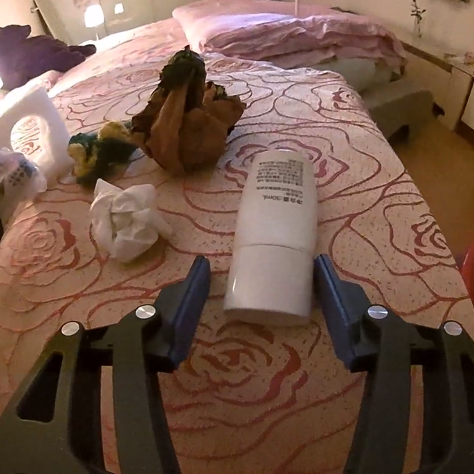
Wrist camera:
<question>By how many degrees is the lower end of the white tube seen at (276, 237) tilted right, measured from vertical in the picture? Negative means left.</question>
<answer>-5</answer>
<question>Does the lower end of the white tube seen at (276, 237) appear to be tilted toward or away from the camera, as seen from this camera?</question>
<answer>toward</answer>
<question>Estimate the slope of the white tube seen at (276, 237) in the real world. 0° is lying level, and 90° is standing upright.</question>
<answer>0 degrees</answer>
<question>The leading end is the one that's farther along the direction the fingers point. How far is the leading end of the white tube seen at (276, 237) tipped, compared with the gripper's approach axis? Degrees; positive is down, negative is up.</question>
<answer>-34</answer>
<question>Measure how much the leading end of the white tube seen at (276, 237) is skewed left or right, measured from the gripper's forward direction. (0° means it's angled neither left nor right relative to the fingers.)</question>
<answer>right by 7 degrees</answer>
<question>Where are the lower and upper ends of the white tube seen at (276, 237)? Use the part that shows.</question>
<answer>(268, 325) and (283, 149)</answer>
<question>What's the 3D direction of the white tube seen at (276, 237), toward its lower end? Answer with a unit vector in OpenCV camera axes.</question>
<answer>(-0.15, 0.83, -0.53)</answer>
